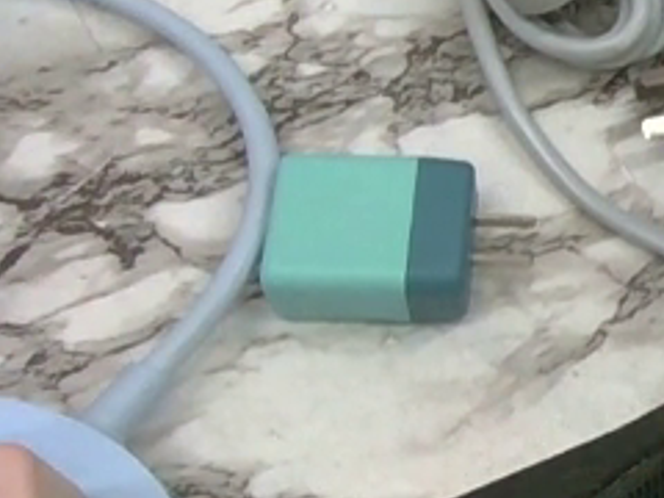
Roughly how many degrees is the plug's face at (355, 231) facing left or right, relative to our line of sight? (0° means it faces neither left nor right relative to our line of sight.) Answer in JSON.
{"direction": "left", "degrees": 8}
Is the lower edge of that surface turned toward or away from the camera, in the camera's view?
toward
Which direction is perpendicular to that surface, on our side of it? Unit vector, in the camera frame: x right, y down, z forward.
[-0.13, -0.42, -0.90]
